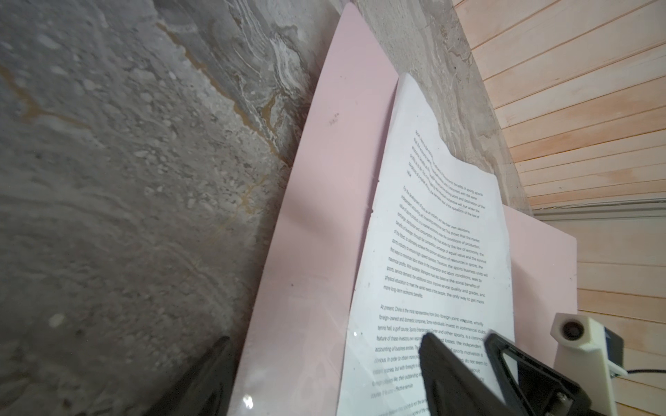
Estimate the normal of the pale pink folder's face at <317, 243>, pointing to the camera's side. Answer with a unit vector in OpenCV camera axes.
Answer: [0.63, -0.08, -0.77]
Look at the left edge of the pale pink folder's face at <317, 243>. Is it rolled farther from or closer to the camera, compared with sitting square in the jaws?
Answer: Closer.
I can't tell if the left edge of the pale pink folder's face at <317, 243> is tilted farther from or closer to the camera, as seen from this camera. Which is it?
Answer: Closer.
